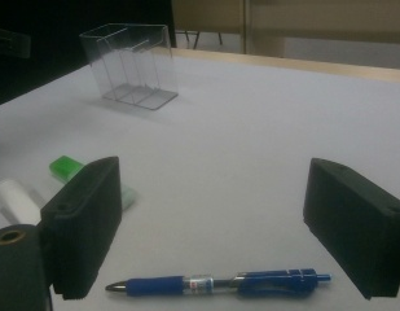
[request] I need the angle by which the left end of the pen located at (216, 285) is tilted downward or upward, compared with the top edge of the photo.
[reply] Down by 1°.
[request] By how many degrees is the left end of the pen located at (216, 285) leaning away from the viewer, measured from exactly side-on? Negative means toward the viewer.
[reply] 3
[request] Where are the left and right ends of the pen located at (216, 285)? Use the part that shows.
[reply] (106, 287) and (332, 282)
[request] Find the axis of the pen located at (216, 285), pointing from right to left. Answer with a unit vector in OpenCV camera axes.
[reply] (-0.99, 0.07, 0.08)
